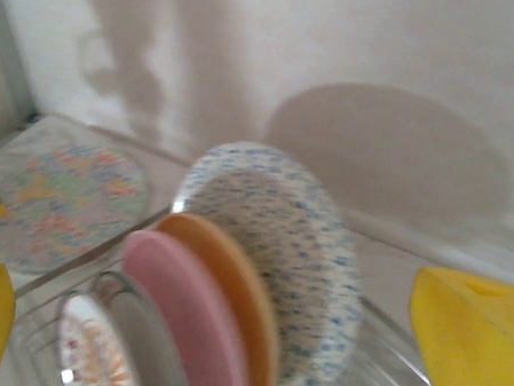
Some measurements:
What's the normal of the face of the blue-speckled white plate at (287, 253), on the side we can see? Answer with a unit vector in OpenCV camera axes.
(-0.69, 0.11, -0.71)
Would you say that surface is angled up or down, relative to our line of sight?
down
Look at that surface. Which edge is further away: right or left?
the left edge
